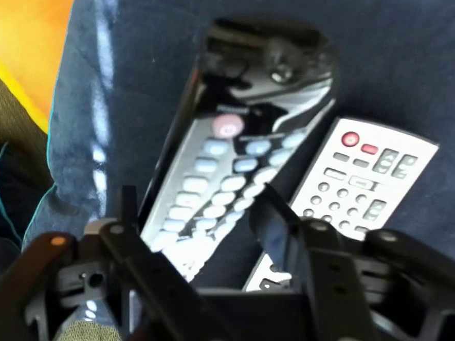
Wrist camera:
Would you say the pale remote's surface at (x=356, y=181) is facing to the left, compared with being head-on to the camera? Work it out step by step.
Normal (right, down, forward): (0.07, 0.46, -0.88)
Result: no
